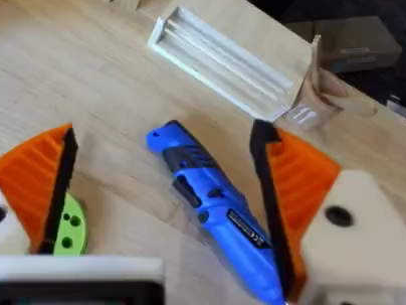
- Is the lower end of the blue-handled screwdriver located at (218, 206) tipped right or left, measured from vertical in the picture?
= right
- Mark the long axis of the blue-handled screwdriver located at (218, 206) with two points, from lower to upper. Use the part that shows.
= (284, 304) and (162, 122)
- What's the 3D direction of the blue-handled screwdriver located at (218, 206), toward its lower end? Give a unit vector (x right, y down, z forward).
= [0.55, 0.80, -0.24]
